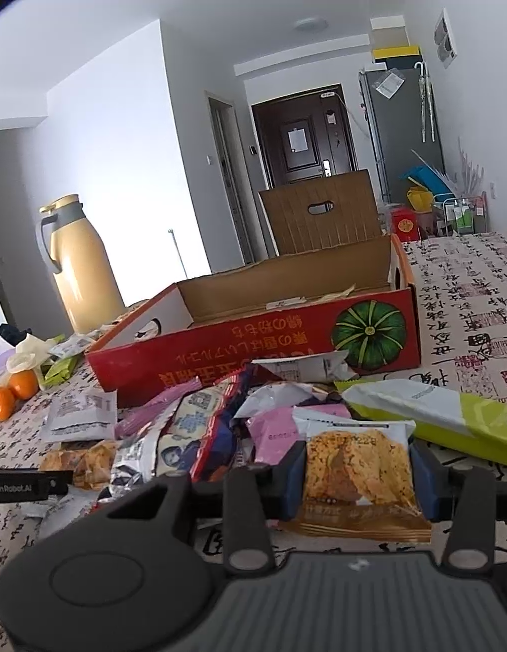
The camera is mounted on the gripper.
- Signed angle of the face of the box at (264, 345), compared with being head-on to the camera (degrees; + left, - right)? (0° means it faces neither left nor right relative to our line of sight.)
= 15
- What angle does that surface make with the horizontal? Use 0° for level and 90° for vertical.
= 88°
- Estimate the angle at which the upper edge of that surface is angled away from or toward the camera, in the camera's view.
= 30° toward the camera
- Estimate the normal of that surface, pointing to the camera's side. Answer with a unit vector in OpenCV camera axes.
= [-0.26, 0.44, -0.86]
